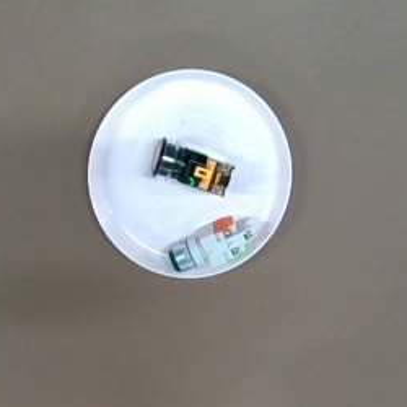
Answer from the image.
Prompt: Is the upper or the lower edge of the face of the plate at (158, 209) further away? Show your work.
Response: Normal (right, down, forward): x=0.02, y=0.22, z=-0.98
Result: The lower edge.

